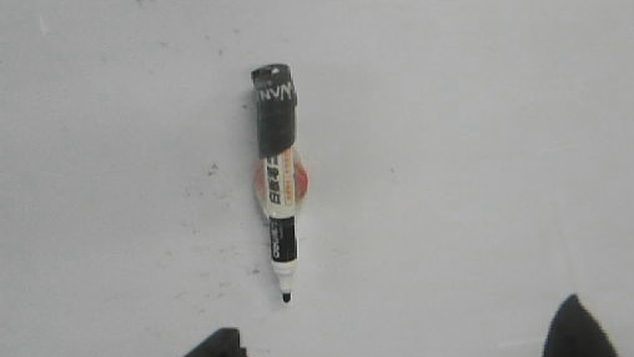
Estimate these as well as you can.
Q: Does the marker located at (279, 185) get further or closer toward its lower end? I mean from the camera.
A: Further.
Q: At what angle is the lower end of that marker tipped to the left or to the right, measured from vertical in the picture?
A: Right by 3 deg.
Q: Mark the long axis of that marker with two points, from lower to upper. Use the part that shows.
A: (286, 301) and (272, 64)
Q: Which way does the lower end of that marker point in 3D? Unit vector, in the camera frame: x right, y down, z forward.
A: [0.02, 0.93, 0.36]
